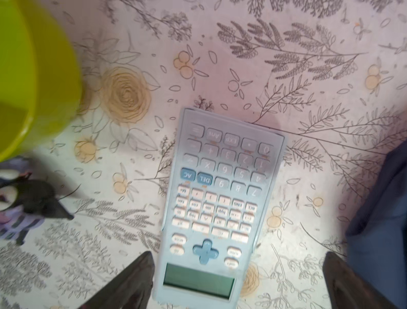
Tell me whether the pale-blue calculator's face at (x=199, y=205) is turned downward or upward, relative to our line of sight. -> Down
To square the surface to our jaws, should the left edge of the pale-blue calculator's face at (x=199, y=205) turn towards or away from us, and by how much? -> Turn it 1 degree towards us
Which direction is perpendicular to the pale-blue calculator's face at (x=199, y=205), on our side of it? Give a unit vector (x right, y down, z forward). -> x=-0.20, y=0.20, z=-0.96
